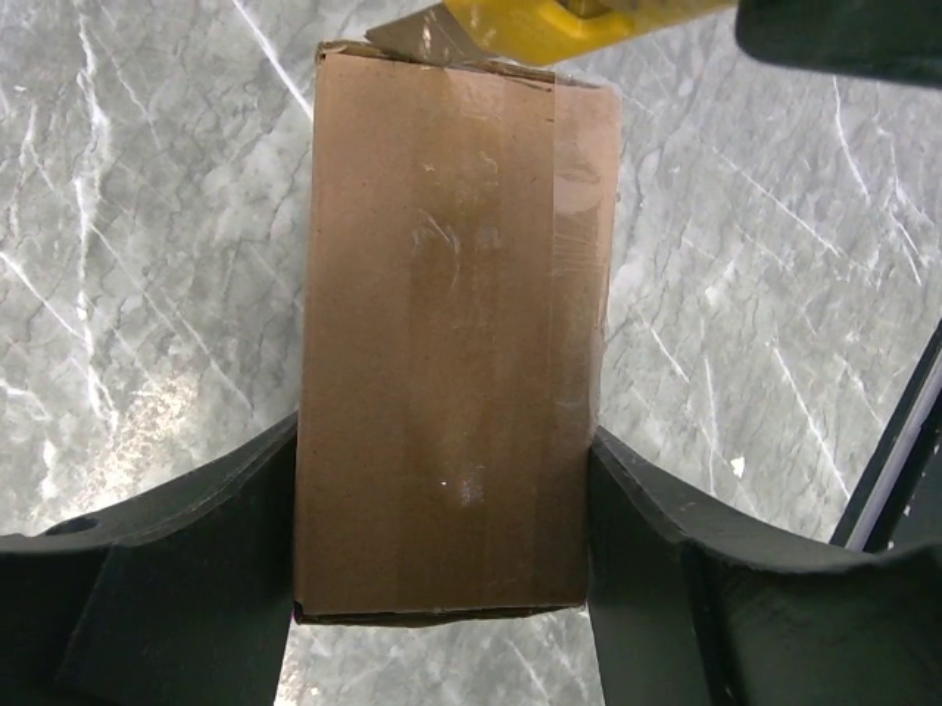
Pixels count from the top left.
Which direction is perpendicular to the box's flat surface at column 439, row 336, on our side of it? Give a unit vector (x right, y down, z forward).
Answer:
x=0.20, y=0.03, z=-0.98
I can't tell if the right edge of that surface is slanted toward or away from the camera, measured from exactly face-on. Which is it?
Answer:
Away.
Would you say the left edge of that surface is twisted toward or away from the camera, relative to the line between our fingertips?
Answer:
Toward.
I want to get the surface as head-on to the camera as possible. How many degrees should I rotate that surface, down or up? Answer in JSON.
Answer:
{"turn": "none", "degrees": 0}
